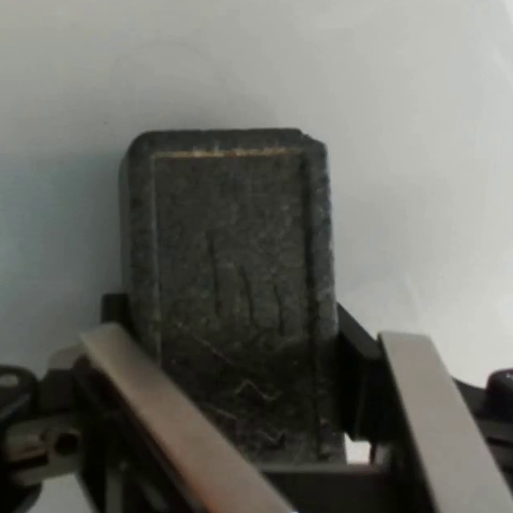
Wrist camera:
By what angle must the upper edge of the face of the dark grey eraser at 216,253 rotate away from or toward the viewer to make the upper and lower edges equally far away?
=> Turn it 5° toward the viewer
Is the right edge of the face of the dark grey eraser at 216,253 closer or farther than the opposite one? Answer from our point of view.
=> Farther
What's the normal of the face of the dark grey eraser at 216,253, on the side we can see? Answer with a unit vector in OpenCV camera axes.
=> (0.29, -0.08, -0.95)
